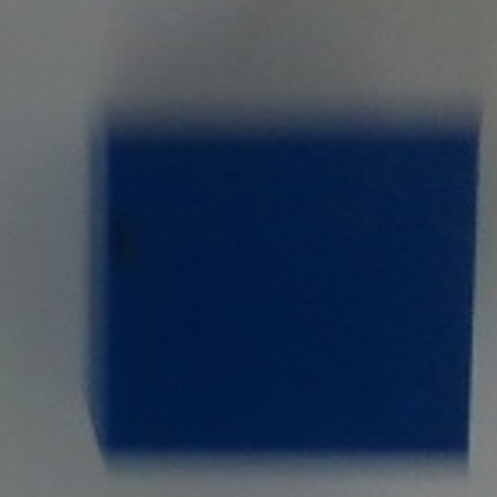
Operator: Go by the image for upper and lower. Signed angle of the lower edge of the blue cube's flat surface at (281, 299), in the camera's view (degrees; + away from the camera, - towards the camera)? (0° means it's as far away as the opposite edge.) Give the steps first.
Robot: Normal (right, down, forward): (0.11, 0.01, -0.99)
Result: 3
